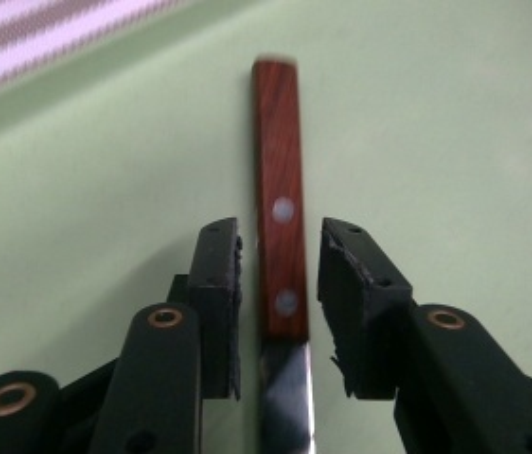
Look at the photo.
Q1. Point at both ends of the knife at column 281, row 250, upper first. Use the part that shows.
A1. column 278, row 58 and column 284, row 453

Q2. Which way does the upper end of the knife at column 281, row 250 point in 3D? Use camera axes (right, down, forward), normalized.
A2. (0.00, -0.93, 0.36)

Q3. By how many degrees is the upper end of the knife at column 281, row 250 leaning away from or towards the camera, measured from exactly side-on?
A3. 22° away

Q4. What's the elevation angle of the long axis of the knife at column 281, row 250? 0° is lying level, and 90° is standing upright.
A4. 3°

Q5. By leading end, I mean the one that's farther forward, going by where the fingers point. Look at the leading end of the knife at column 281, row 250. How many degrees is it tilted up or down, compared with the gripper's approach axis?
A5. 51° up

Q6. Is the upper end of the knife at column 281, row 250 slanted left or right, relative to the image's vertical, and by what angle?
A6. 1° left

